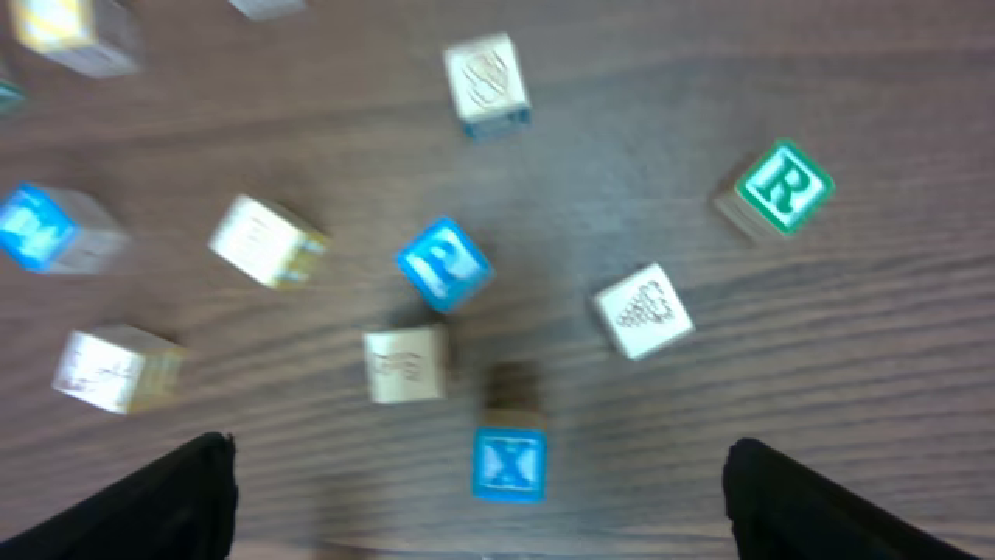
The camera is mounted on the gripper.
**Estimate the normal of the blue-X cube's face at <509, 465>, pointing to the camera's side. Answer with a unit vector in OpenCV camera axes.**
x=-0.08, y=0.02, z=-1.00

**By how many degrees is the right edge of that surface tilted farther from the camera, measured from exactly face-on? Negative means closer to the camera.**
-4

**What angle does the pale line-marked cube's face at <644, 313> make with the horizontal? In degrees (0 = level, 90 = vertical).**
1 degree.

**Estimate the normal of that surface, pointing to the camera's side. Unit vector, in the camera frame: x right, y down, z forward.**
x=-0.06, y=-0.01, z=-1.00

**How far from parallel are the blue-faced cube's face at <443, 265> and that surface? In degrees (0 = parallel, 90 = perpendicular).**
0 degrees.

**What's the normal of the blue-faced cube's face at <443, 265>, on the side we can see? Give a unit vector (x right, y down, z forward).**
x=-0.06, y=0.00, z=-1.00

